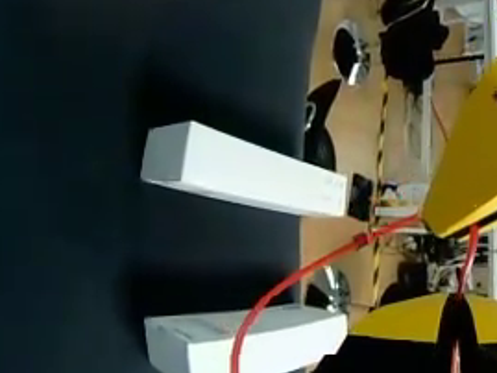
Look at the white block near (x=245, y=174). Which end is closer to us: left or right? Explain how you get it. Ends: right (x=346, y=201); left (x=146, y=143)
Axis, left to right (right, down, forward): (0.78, 0.18, 0.60)
Result: Left.
